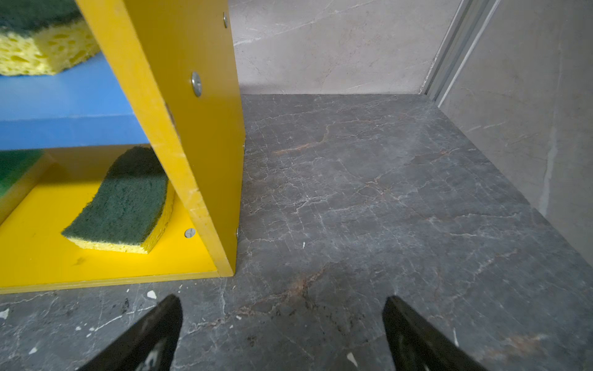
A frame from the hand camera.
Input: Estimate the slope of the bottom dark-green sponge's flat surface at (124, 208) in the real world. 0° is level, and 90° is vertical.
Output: 2 deg
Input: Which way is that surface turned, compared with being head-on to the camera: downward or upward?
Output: up
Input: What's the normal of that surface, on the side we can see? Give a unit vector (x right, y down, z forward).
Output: [0.06, -0.65, -0.76]
